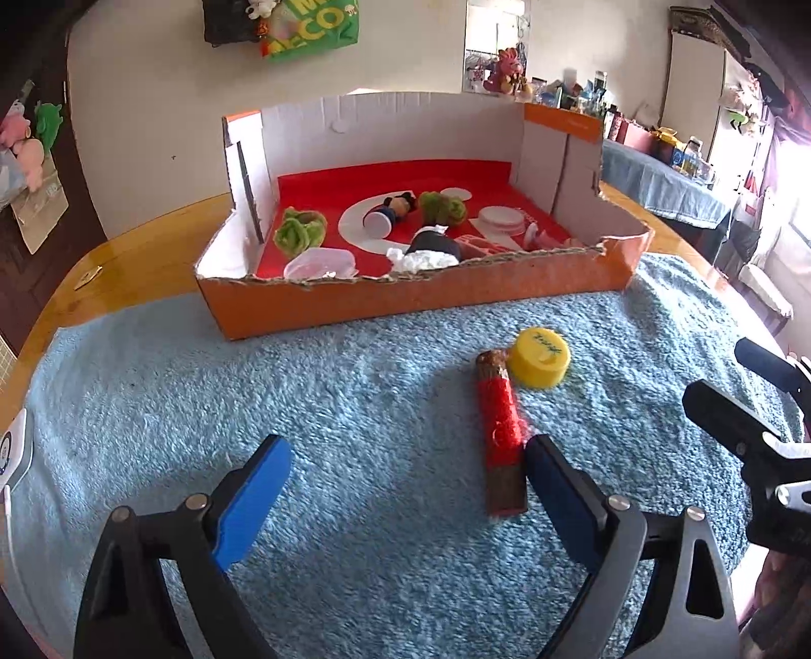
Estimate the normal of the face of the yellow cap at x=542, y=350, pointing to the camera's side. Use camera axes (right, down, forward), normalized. x=-0.07, y=-0.70, z=-0.71
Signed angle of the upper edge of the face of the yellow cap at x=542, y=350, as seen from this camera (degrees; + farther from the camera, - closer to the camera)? 42
